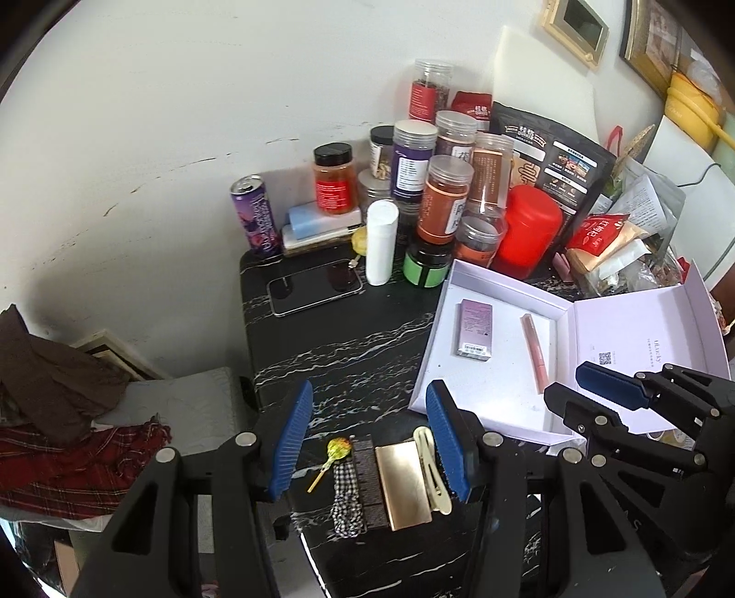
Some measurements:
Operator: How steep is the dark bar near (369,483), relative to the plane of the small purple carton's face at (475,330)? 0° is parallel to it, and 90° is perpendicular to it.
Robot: 1 degree.
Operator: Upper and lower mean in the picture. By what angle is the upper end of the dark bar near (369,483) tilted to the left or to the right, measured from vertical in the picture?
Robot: Left by 11 degrees.
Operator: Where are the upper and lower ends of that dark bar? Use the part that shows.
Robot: (360,437) and (377,529)
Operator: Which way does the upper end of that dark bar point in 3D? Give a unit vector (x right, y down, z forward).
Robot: [-0.17, -0.81, 0.57]
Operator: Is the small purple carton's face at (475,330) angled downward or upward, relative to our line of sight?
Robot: Up.
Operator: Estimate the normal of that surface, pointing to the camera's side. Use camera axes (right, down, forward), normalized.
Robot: [0.02, -0.56, -0.82]
